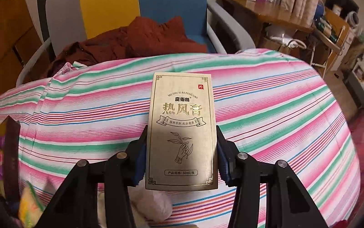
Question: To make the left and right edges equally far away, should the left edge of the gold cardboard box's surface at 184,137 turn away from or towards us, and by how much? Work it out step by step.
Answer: Normal (right, down, forward): [-0.02, -0.23, -0.97]
Result: 0°

